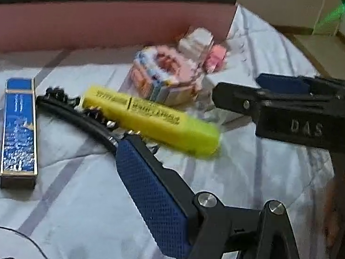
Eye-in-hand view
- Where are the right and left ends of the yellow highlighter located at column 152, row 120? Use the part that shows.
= column 218, row 147 and column 84, row 92
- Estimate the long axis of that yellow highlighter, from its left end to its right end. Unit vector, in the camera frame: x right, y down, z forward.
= x=0.91, y=0.38, z=0.19
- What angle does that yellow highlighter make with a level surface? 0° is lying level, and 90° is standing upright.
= 2°
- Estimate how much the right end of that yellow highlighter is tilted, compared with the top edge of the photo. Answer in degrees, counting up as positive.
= -23
